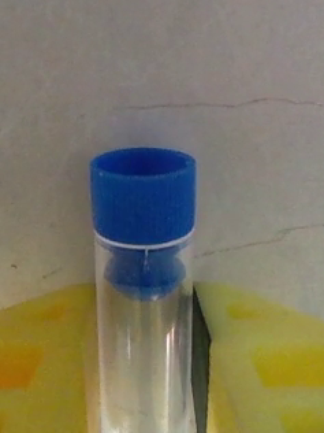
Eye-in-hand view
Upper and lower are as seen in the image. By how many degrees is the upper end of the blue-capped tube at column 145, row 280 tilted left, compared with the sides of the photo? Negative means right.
0
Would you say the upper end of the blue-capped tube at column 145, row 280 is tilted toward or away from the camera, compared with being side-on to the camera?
Toward the camera.
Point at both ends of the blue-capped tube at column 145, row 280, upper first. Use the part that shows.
column 145, row 148 and column 145, row 432
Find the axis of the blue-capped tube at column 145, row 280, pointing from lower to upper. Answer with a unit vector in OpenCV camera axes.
[0.01, -0.87, -0.49]
